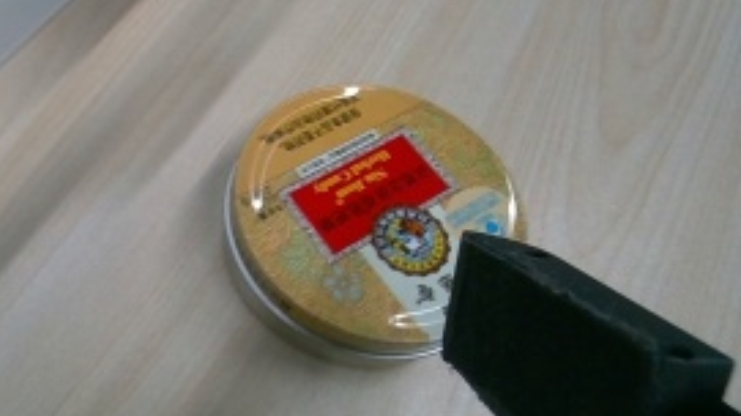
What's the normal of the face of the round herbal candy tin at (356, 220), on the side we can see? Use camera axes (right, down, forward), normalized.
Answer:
x=0.32, y=-0.47, z=-0.82
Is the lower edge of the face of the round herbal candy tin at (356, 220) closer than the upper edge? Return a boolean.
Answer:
true
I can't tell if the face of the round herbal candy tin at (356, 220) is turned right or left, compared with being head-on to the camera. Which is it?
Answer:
right
